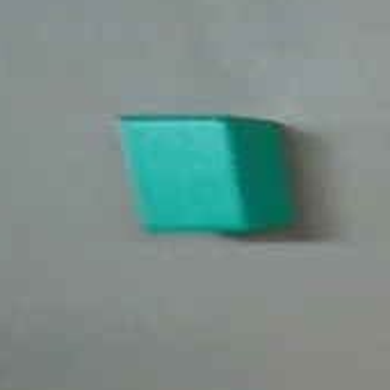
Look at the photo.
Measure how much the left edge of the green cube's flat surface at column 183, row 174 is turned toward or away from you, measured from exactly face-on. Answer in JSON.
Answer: {"direction": "away", "degrees": 30}
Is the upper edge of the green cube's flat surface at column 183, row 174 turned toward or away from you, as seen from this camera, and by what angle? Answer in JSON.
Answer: {"direction": "toward", "degrees": 3}
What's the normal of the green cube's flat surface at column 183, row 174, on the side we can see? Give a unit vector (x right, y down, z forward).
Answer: x=-0.49, y=0.07, z=-0.87
